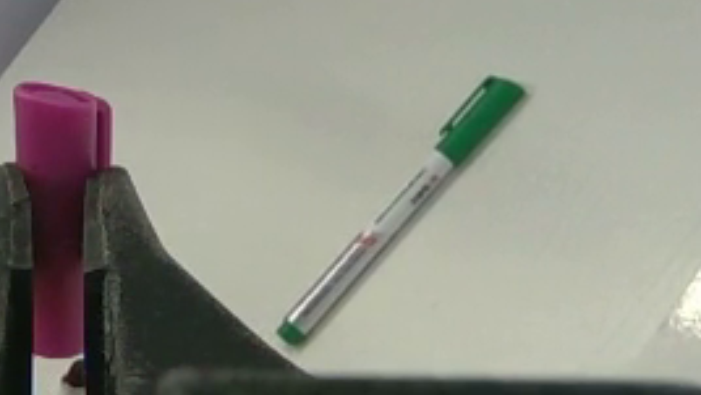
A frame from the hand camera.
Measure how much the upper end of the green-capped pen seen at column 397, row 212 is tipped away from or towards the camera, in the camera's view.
away by 5°
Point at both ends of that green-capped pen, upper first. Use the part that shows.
column 512, row 80 and column 285, row 340
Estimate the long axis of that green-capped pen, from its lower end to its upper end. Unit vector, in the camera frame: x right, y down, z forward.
(0.65, -0.76, 0.06)
